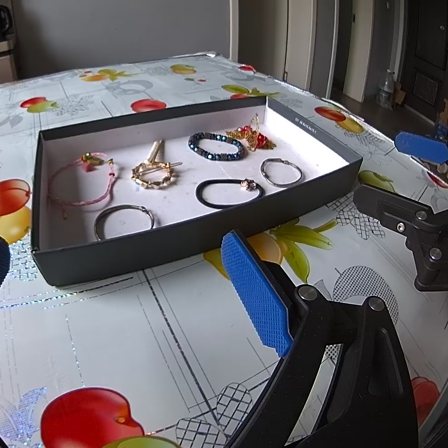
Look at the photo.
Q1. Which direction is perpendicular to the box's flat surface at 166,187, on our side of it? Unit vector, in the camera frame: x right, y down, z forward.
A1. [0.15, -0.69, -0.71]

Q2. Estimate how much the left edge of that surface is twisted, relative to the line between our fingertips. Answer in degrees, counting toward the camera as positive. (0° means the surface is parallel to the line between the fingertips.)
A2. -6

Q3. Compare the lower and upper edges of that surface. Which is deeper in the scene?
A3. the upper edge

